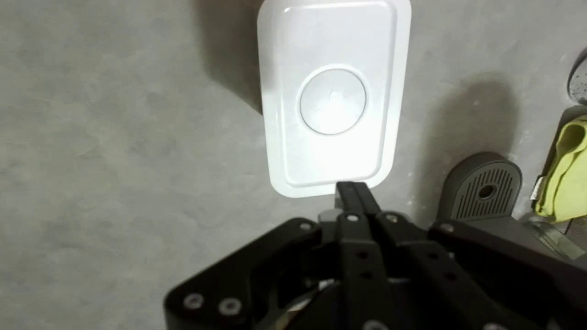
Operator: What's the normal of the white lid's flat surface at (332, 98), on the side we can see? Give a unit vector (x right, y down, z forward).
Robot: [0.16, 0.48, -0.86]
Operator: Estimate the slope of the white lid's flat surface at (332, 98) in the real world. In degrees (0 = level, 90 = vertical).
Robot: 1 deg
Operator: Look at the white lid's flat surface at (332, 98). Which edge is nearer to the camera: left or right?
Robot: left
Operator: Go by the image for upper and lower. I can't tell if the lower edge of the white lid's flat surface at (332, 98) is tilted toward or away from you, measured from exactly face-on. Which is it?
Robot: away
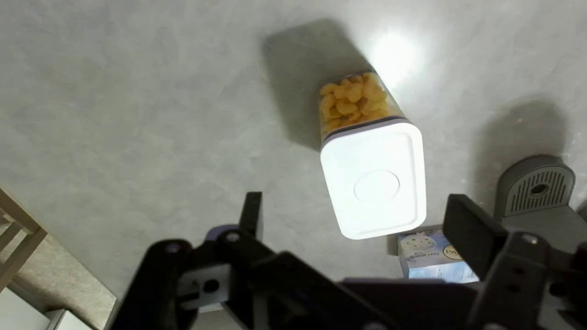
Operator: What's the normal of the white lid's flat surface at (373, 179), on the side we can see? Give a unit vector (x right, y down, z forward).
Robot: [0.02, 0.60, -0.80]
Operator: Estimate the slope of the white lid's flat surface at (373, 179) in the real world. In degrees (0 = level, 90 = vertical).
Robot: 1 deg
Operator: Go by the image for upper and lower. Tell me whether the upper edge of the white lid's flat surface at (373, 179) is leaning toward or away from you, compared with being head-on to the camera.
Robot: toward
